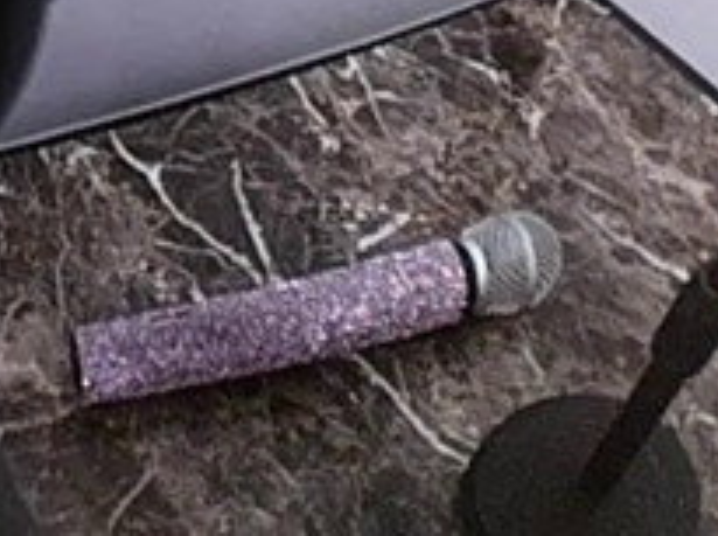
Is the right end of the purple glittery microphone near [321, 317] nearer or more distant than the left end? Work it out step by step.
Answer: Ends: right [560, 247]; left [79, 368]
Axis, left to right (right, down, forward): x=0.91, y=-0.20, z=0.35
Result: more distant
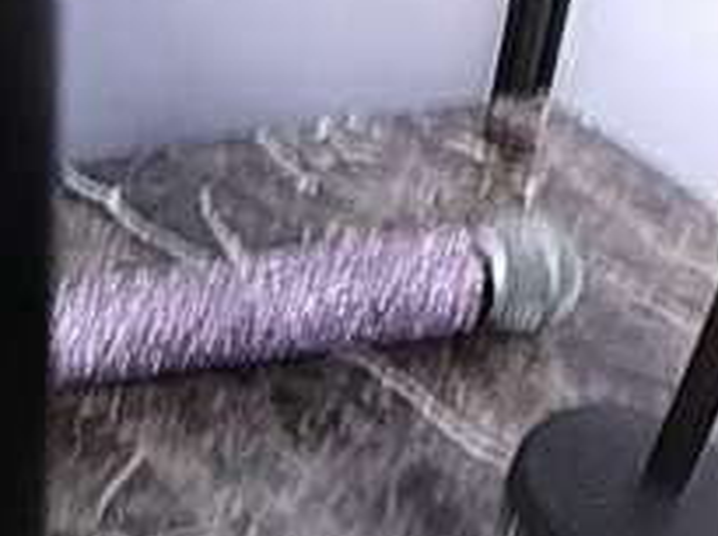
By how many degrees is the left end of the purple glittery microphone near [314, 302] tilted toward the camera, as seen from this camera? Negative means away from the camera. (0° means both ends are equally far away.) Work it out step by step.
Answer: Ends: left [49, 341]; right [580, 268]
Axis, right to left (right, down, forward): x=-0.89, y=0.12, z=-0.45
Result: 26
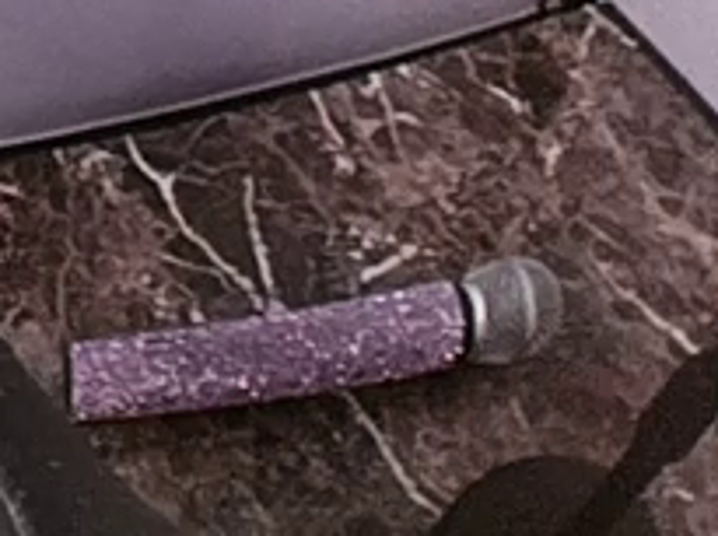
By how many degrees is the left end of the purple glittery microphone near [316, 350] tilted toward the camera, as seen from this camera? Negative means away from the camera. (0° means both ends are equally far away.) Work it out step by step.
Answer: Ends: left [70, 380]; right [562, 301]
Axis, right to left (right, down, forward): x=-0.94, y=0.11, z=-0.34
Result: 18
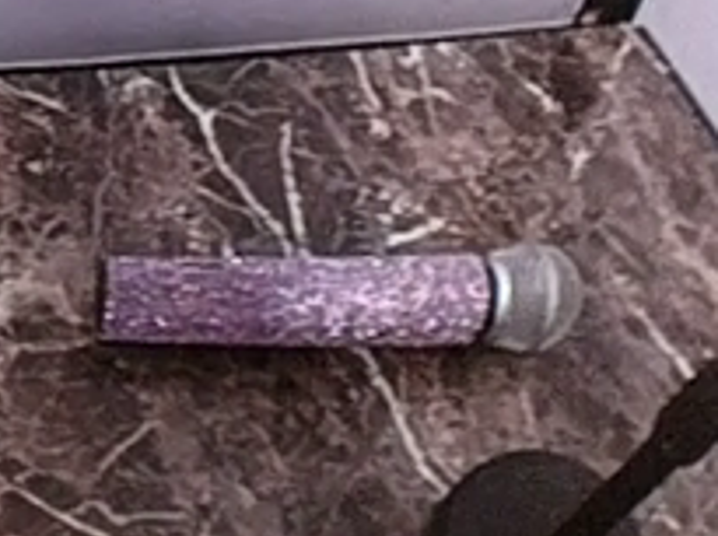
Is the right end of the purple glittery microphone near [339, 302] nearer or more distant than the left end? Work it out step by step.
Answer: Ends: right [580, 296]; left [100, 300]
Axis, left to right (right, down, forward): x=0.93, y=0.02, z=0.36
Result: more distant
